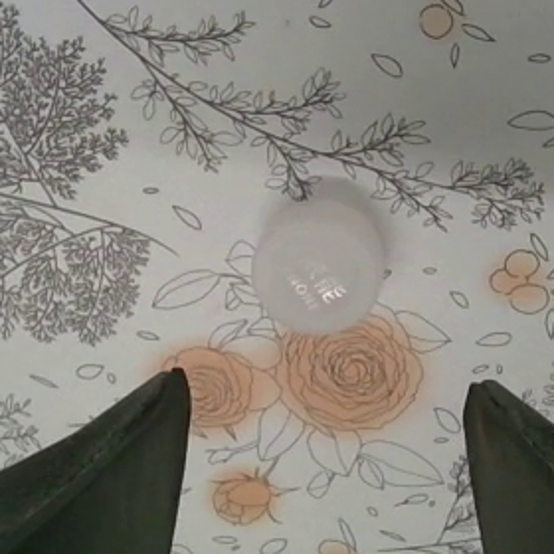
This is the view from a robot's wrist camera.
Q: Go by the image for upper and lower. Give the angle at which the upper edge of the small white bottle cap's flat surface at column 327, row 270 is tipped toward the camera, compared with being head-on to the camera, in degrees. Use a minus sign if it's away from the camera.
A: 0
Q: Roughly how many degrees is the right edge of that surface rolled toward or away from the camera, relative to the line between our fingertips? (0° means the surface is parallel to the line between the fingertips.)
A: 2° toward.
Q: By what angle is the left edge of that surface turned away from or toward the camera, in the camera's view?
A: 3° away.
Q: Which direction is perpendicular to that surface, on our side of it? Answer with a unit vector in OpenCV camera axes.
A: (-0.11, 0.02, -0.99)
